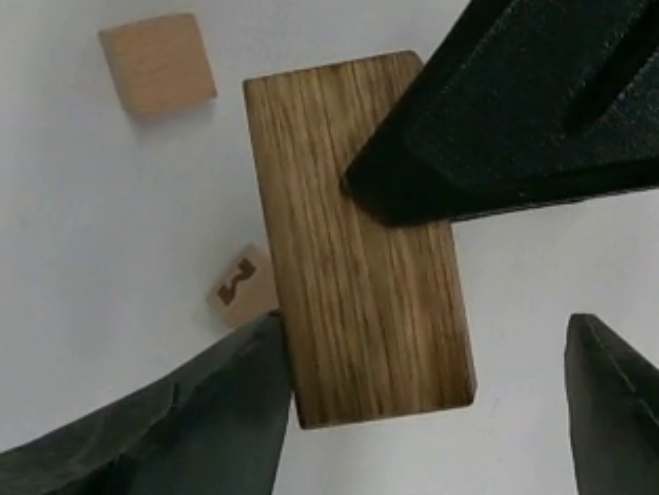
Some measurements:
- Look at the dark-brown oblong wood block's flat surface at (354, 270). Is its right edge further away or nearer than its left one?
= Nearer.
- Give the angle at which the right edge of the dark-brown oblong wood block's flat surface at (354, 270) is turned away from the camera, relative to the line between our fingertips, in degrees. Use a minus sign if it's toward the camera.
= -3
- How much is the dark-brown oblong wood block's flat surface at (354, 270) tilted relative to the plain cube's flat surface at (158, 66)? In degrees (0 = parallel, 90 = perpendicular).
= 34 degrees.
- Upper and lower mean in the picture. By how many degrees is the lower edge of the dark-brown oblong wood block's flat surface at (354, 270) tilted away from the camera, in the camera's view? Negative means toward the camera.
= 6
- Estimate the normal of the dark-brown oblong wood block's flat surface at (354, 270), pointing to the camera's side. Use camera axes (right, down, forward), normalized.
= [-0.21, 0.07, -0.97]
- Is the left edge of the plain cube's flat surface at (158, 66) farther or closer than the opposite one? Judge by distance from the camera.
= Closer.
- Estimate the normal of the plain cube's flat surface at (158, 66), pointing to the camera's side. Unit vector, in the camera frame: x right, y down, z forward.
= [0.34, 0.24, -0.91]
